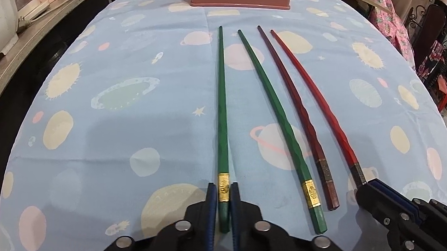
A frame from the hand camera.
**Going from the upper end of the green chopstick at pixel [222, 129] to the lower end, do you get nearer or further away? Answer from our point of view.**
nearer

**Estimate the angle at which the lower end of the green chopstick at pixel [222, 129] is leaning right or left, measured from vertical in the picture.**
1 degree right

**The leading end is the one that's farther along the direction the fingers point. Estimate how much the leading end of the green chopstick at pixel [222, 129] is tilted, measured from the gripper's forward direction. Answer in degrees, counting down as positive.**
-44

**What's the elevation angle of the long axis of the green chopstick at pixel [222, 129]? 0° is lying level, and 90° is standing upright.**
0 degrees

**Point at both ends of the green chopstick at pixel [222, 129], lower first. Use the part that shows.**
[224, 233] and [220, 26]

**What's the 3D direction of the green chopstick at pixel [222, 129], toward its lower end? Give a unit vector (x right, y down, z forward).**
(0.02, 0.83, -0.56)

